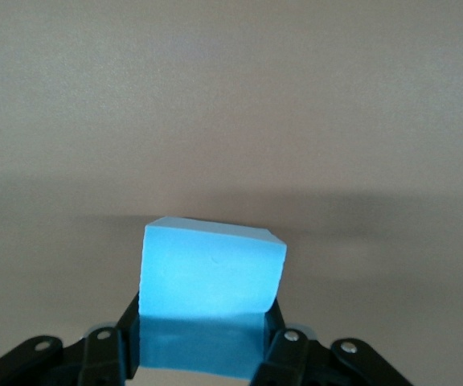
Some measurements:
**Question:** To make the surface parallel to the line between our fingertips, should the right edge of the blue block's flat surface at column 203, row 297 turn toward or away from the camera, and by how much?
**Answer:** Turn it 1° toward the camera.

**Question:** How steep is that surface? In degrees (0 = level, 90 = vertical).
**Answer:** 6°.

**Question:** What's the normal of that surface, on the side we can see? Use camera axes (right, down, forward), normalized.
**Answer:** (0.03, 0.07, -1.00)

